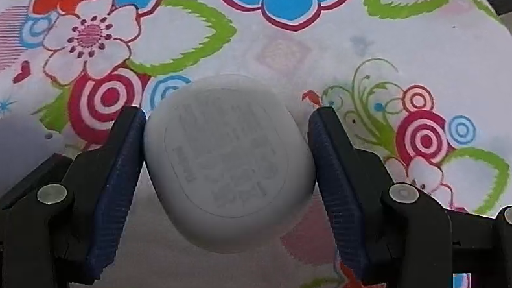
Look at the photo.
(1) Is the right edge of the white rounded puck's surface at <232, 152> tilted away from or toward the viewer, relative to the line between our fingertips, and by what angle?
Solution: 4° toward
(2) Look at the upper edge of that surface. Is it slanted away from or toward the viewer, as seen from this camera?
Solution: away
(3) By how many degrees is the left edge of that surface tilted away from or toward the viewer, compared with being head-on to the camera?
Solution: 3° away
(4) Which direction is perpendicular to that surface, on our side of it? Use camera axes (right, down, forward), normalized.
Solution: [0.00, -0.34, -0.94]
